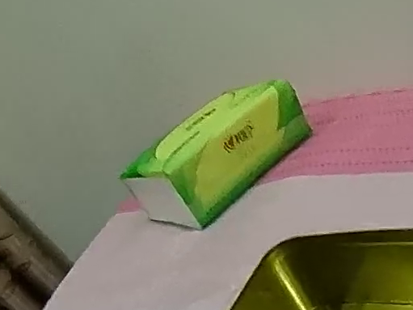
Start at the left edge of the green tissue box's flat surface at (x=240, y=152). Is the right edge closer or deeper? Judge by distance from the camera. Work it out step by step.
Normal (right, down, forward): x=0.49, y=-0.03, z=-0.87
Result: Deeper
